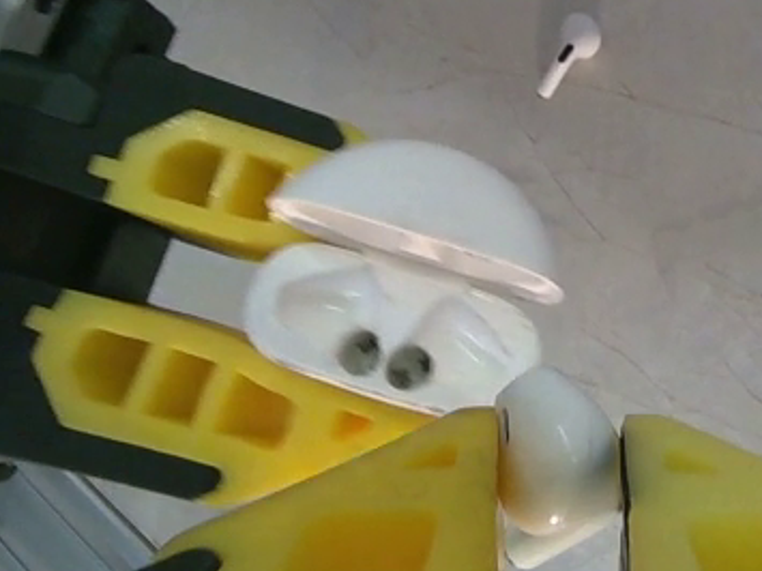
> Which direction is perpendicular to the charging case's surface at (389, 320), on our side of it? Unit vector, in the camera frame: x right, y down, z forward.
(-0.16, 0.00, -0.99)
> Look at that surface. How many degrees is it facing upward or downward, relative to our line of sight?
2° down
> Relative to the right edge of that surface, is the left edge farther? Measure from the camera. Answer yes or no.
yes
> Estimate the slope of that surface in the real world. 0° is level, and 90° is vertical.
22°
